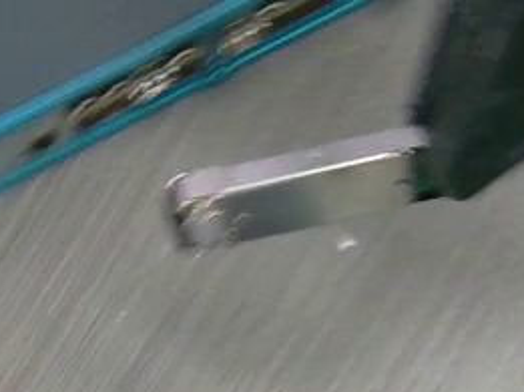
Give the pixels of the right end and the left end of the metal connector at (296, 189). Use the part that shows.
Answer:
(429, 157) and (170, 219)
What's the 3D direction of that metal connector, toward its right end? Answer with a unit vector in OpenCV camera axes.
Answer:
(0.98, -0.21, -0.01)
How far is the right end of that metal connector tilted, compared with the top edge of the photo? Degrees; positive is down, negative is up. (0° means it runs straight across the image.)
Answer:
-13
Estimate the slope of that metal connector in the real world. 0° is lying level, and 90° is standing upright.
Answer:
3 degrees
